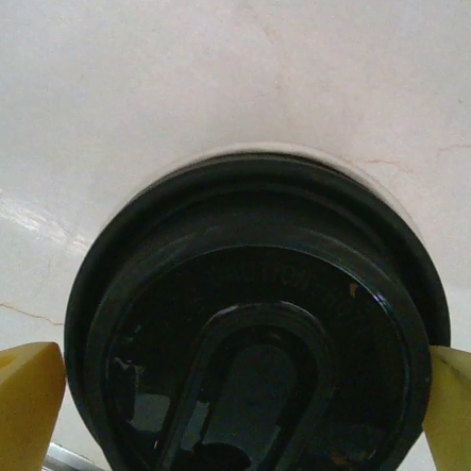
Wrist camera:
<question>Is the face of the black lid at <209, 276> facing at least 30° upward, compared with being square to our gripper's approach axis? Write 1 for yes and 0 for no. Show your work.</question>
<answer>Normal (right, down, forward): x=-0.02, y=0.25, z=-0.97
Fingers: x=0.01, y=-0.49, z=0.87
Result: 0</answer>
